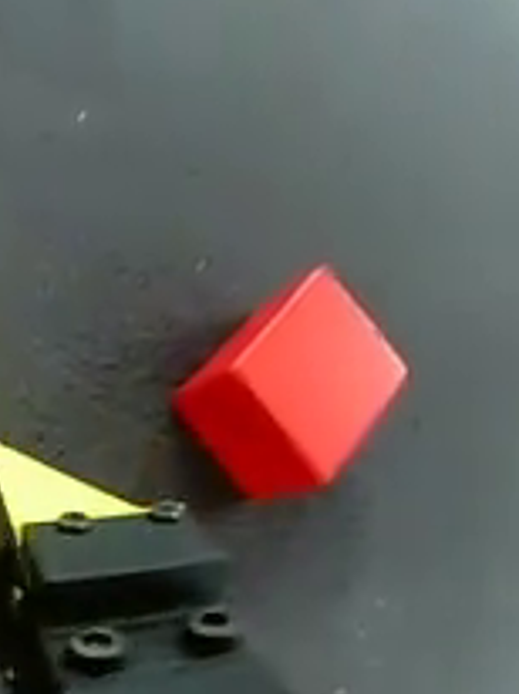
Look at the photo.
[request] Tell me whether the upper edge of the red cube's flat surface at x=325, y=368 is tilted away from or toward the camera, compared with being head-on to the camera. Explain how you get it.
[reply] Normal (right, down, forward): x=0.46, y=-0.28, z=-0.84
Result: Away.
